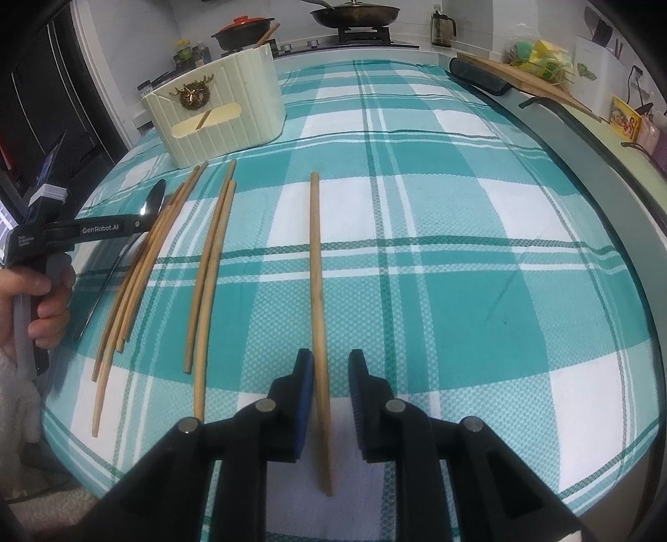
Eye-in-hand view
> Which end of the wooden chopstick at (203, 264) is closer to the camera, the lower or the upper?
Lower
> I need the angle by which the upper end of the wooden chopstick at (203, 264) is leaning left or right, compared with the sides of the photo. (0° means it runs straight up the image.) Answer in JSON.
{"direction": "right", "degrees": 13}
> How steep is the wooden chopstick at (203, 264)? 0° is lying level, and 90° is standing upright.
0 deg
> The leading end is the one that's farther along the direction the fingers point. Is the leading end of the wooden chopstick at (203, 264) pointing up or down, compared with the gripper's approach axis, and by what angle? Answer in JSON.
{"direction": "up", "degrees": 43}
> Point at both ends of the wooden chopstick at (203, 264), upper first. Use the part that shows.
(235, 159) and (187, 373)
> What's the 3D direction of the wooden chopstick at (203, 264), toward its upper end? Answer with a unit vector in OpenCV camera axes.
x=-0.11, y=-0.81, z=0.58
